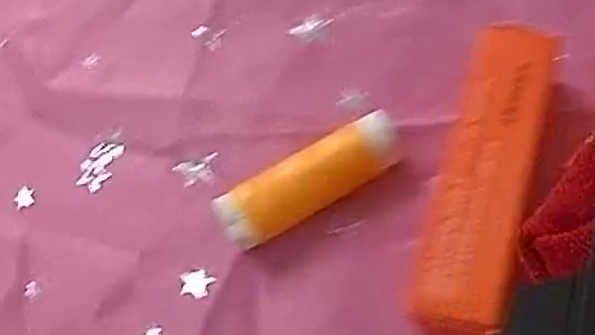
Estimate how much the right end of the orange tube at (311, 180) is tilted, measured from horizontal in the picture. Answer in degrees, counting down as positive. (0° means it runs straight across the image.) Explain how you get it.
Ends: right (399, 130); left (224, 231)
Result: -30

